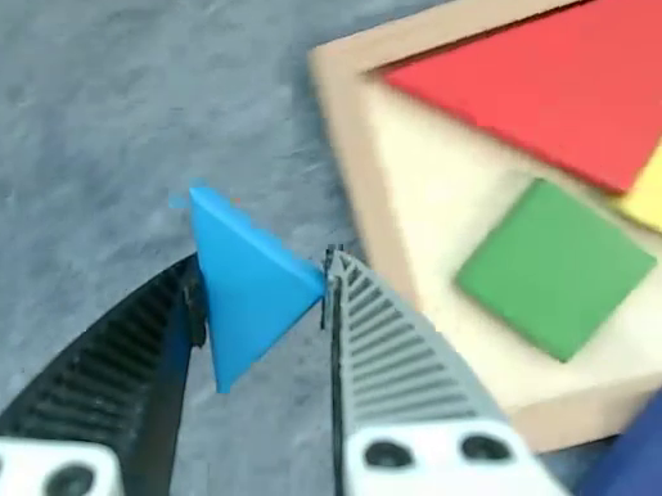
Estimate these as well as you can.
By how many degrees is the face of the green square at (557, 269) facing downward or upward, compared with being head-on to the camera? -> Down by 13°
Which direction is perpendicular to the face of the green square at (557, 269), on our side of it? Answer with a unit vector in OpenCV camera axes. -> [0.00, 0.19, -0.98]
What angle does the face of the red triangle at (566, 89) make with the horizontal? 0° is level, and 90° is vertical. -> 0°
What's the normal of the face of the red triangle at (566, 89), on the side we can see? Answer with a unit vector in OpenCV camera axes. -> [0.01, 0.21, -0.98]
